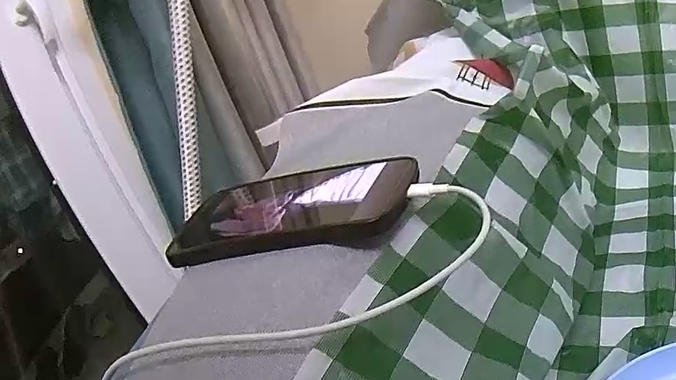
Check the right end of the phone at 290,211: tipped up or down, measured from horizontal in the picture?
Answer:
Up
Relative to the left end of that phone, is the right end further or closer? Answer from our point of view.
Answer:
Closer
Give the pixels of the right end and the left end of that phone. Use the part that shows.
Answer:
420,193 and 163,241
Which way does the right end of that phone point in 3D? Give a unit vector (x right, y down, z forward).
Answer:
[0.92, -0.11, -0.38]
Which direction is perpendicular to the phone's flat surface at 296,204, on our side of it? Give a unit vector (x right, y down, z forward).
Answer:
[-0.29, -0.85, -0.44]
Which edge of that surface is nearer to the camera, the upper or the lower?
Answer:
The lower edge
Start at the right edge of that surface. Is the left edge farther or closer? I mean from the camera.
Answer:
Farther
